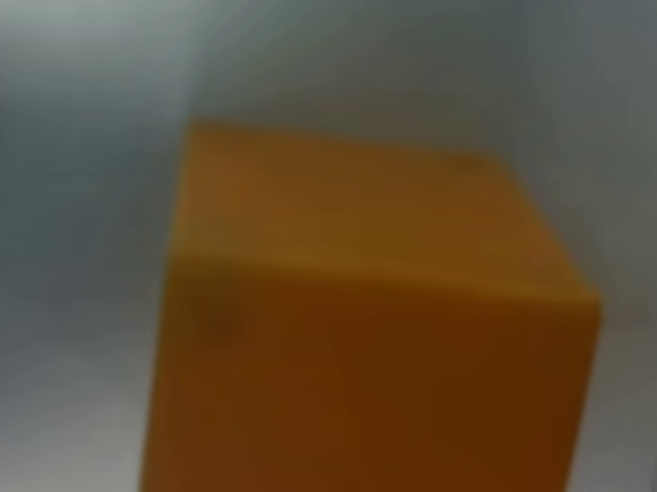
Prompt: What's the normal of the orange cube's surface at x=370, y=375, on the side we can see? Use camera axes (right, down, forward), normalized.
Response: (0.09, 0.38, -0.92)

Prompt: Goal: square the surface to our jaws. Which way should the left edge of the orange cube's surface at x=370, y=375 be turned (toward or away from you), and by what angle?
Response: Turn it 1 degree away from me.

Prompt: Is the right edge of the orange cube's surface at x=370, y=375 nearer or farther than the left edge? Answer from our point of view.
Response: Farther.

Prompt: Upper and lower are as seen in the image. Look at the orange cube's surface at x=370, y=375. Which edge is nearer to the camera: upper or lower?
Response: The upper edge.

